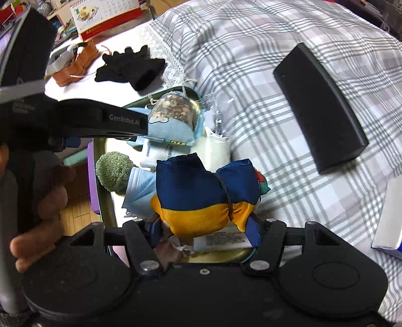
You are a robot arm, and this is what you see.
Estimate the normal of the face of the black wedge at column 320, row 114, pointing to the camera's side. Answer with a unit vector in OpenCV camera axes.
[-0.92, 0.05, -0.40]

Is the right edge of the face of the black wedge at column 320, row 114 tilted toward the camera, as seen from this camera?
Yes.

